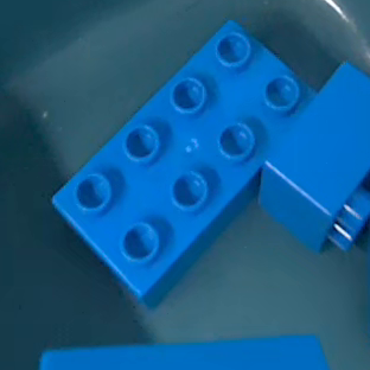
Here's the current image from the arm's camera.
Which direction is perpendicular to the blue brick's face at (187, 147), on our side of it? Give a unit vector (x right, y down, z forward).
(-0.07, -0.31, -0.95)
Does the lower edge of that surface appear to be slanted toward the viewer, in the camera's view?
yes
